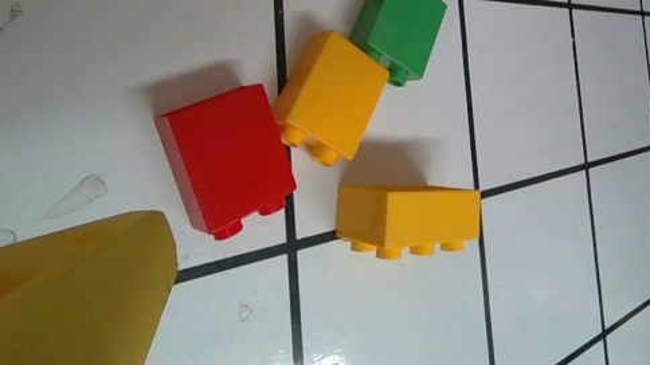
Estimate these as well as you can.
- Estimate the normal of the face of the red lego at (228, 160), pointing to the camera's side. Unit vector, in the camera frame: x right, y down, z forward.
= x=0.51, y=0.08, z=-0.86
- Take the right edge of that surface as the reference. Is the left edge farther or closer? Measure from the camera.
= Closer.
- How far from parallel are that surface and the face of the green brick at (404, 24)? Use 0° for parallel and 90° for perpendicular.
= 1 degree.
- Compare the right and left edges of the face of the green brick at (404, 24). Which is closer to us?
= The left edge.
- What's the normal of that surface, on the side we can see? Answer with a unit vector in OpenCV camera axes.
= x=0.53, y=0.09, z=-0.85
